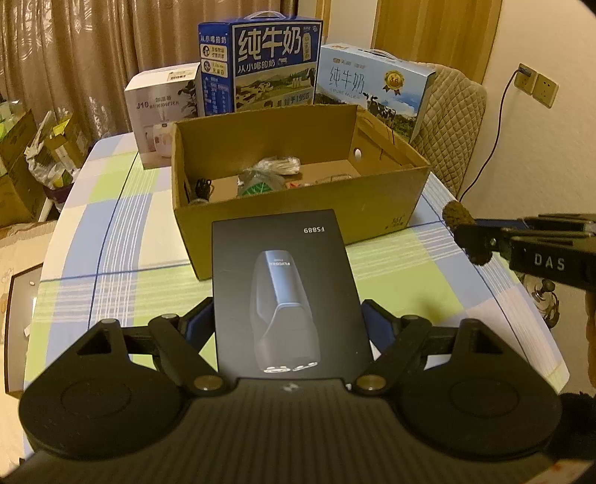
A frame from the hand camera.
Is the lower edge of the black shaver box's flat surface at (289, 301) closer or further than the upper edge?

closer

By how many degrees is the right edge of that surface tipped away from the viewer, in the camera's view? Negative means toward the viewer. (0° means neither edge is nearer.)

2

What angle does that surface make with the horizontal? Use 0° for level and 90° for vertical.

9 degrees

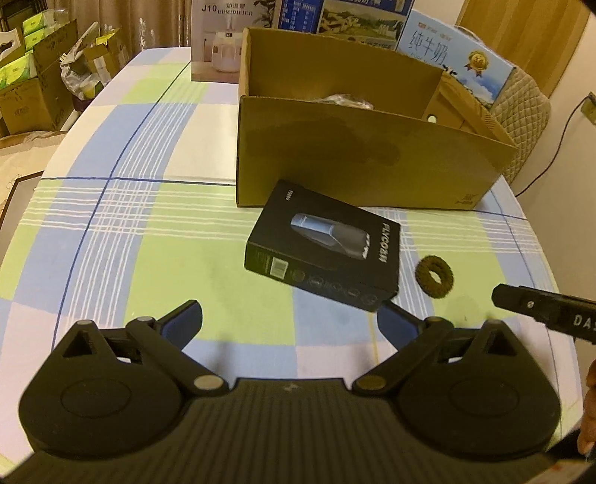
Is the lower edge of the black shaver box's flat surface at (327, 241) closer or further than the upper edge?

closer

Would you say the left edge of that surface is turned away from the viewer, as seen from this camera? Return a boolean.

false

